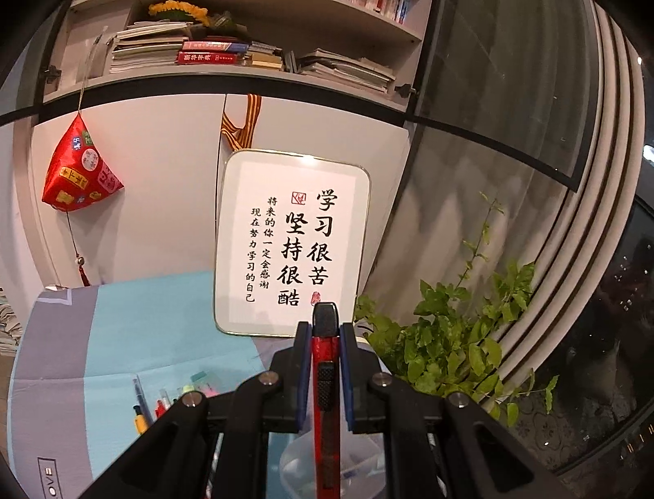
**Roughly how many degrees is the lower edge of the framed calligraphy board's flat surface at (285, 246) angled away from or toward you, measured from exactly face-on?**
5° away from me

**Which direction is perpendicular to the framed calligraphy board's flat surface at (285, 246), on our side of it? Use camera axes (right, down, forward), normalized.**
[0.23, 0.10, -0.97]

